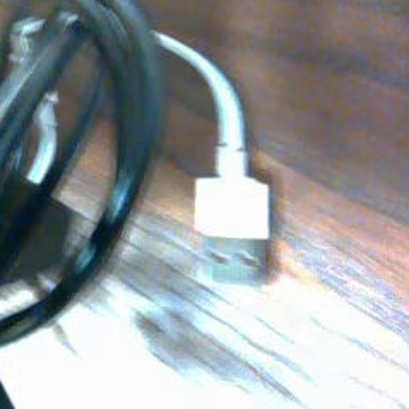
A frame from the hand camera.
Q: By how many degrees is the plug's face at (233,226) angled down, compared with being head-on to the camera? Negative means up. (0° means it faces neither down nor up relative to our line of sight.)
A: 0
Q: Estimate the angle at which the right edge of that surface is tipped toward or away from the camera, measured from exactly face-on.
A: toward by 16 degrees
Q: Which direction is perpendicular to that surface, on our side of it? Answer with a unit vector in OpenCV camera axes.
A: (-0.31, -0.03, -0.95)
